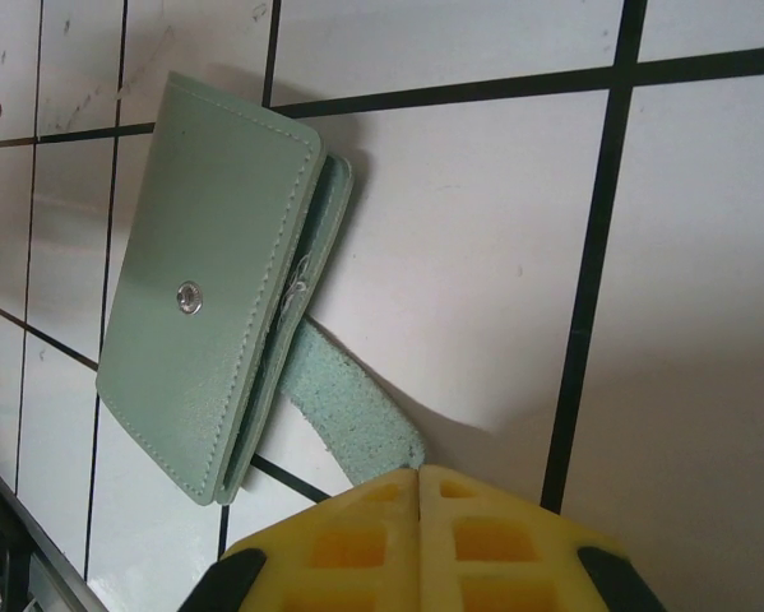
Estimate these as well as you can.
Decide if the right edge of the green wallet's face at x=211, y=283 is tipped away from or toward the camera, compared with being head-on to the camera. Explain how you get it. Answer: Normal (right, down, forward): [-0.62, 0.00, -0.78]
Result: Toward the camera
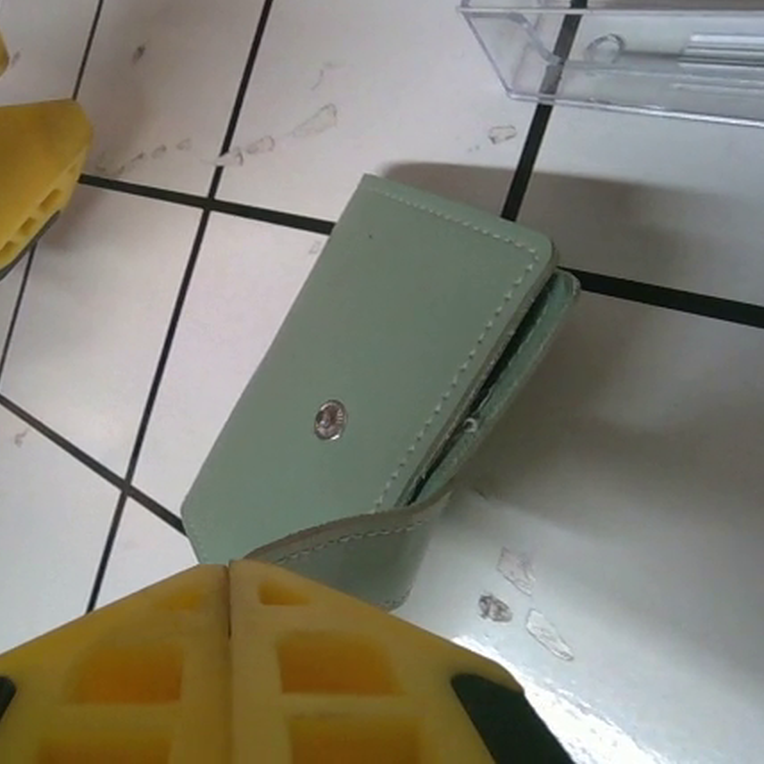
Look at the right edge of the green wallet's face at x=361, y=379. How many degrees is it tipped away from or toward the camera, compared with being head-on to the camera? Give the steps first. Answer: Normal (right, down, forward): [-0.63, -0.29, -0.72]
Result: Toward the camera by 43°
